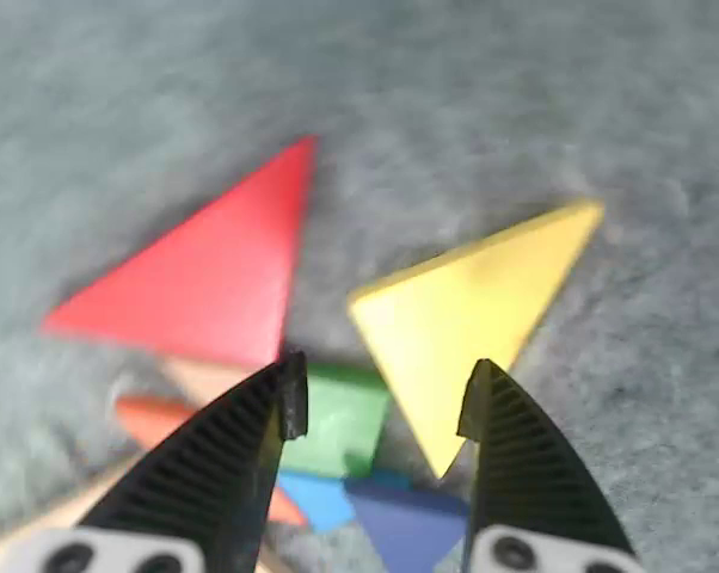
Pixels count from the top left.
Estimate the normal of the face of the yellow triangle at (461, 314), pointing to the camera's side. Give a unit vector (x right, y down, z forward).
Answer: [0.00, 0.43, -0.90]
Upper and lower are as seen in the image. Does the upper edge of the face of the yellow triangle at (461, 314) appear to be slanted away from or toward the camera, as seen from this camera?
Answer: Toward
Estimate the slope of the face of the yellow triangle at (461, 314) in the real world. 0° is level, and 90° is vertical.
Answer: 2 degrees
